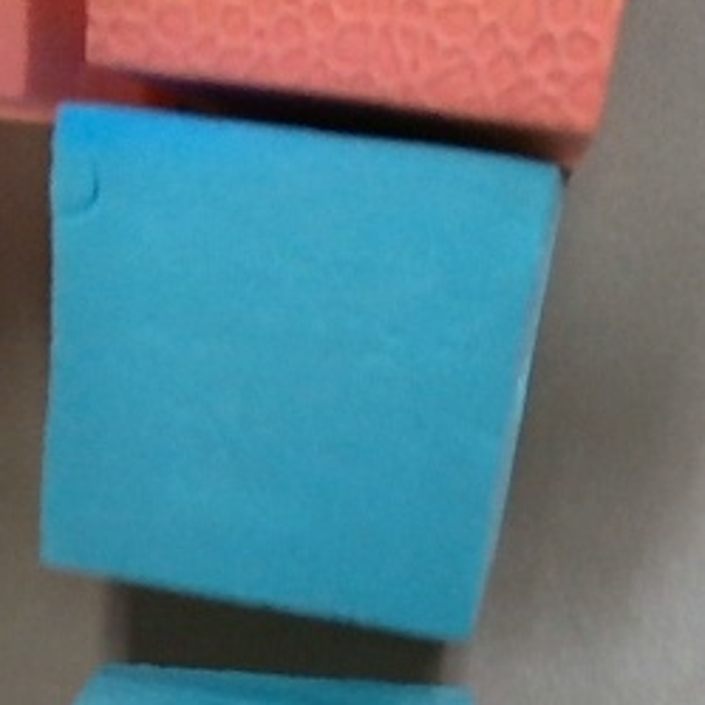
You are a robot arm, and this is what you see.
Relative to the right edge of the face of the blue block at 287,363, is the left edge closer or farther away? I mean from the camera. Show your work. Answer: Normal (right, down, forward): (-0.16, 0.10, -0.98)
Result: Farther away.
